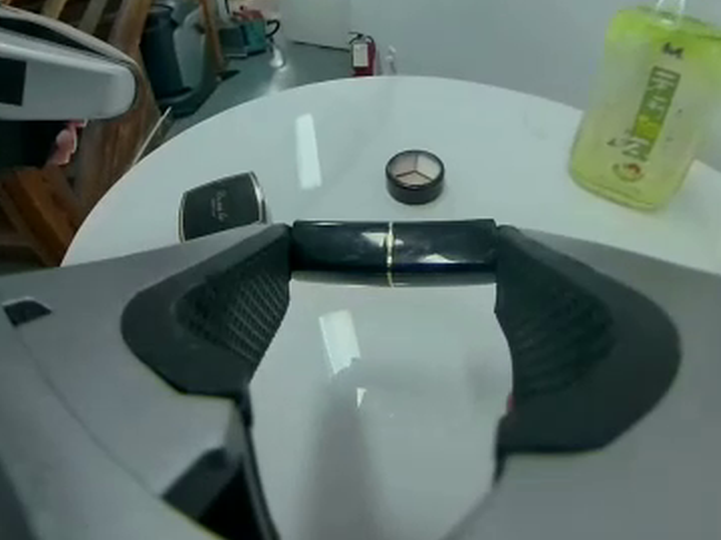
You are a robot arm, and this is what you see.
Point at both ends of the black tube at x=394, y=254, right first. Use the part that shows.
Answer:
x=499, y=251 and x=289, y=248
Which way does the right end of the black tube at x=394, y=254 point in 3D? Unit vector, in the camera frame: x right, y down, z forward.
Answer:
x=0.99, y=0.05, z=-0.15
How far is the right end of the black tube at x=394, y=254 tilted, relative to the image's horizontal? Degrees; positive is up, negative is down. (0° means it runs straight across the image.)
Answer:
-1
